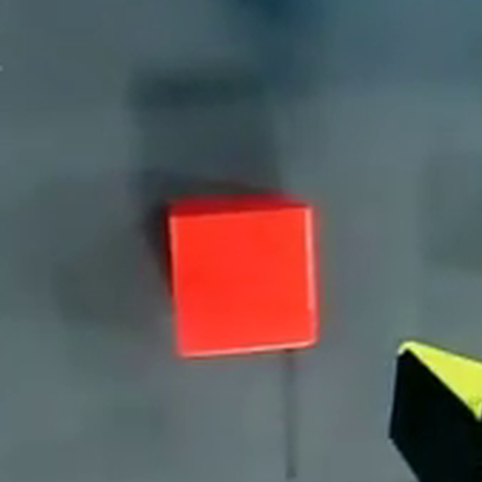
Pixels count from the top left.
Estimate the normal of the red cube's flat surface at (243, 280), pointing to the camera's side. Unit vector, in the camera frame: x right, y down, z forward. [0.11, 0.18, -0.98]
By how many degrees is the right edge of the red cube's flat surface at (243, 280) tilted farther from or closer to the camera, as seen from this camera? farther by 7 degrees
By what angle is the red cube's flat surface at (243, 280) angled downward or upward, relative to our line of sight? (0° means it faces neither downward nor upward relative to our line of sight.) down by 14 degrees
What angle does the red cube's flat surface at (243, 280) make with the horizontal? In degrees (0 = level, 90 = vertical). 1 degree
